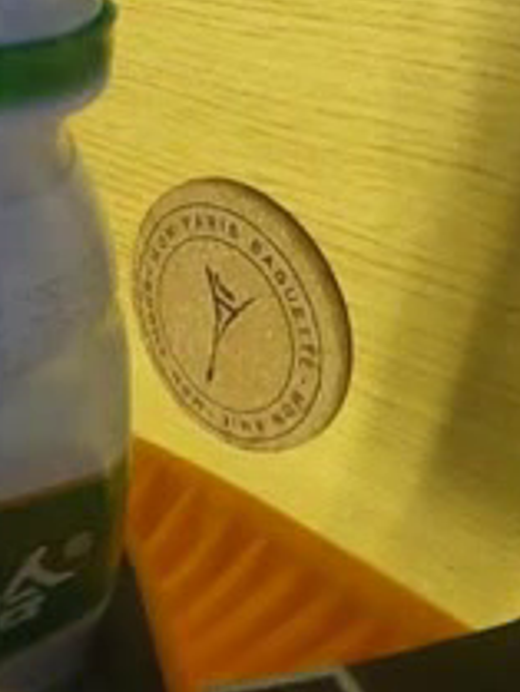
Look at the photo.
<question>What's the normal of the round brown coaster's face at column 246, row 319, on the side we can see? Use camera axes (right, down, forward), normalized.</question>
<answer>x=-0.70, y=0.38, z=-0.61</answer>
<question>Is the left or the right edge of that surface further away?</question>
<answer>the left edge</answer>
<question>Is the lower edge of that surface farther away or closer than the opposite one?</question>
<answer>farther away</answer>
